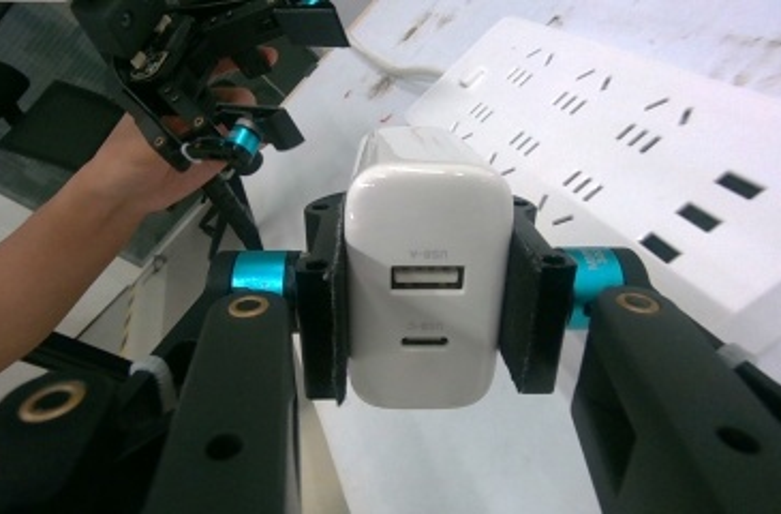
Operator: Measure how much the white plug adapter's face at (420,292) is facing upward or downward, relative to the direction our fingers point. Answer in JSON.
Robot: {"direction": "down", "degrees": 1}
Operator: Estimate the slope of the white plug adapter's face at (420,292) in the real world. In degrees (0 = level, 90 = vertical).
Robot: 65 degrees
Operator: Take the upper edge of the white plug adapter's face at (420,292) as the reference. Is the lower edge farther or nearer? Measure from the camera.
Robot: farther
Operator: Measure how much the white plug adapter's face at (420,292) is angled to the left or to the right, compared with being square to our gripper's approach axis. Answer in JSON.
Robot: {"direction": "left", "degrees": 4}
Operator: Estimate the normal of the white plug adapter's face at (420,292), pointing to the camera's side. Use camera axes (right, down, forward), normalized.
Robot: (-0.04, 0.32, -0.95)
